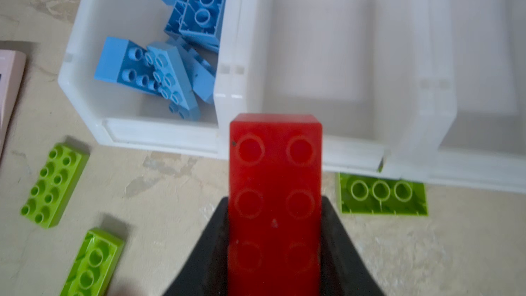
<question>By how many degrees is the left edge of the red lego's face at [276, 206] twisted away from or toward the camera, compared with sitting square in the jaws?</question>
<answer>2 degrees away.</answer>
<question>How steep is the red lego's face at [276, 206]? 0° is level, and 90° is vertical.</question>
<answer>10 degrees.</answer>
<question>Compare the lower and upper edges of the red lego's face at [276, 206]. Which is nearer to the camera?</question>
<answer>Upper.</answer>
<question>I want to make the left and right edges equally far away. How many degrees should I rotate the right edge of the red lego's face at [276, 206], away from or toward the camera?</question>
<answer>0 degrees.</answer>
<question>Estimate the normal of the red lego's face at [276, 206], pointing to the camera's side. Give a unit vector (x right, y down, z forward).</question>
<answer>[-0.06, 0.18, -0.98]</answer>
